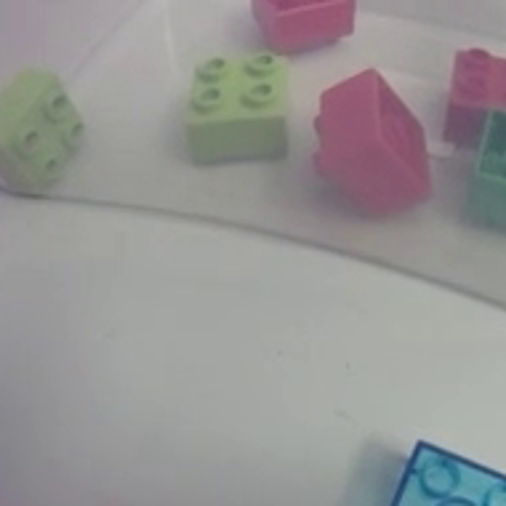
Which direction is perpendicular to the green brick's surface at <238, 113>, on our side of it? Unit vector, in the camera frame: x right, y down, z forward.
(-0.34, 0.85, -0.39)

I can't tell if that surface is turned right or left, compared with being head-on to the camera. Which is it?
Left.

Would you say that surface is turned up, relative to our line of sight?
No.

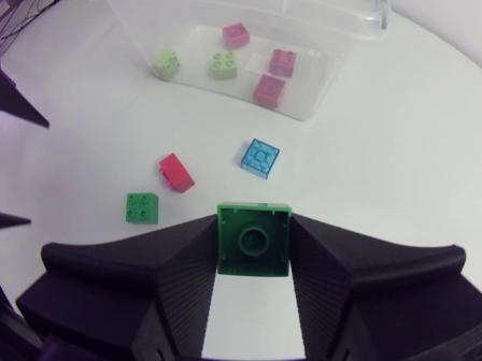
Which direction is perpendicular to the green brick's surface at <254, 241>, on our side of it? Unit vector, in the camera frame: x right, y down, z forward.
(-0.06, 0.10, -0.99)

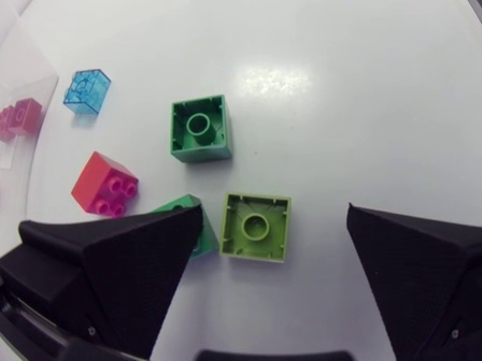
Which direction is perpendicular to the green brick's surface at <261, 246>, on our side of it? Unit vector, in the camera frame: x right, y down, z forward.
(-0.11, -0.27, -0.96)

